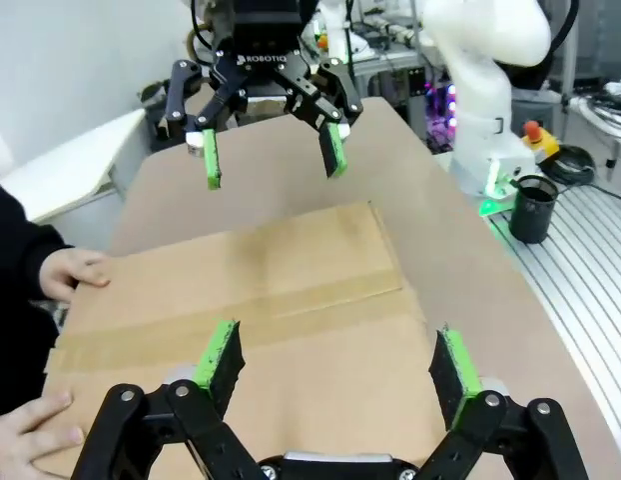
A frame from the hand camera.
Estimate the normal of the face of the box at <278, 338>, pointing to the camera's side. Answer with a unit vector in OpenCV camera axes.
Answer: x=-0.20, y=-0.71, z=-0.67
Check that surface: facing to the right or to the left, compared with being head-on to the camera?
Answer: left
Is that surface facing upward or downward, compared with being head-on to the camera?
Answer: up
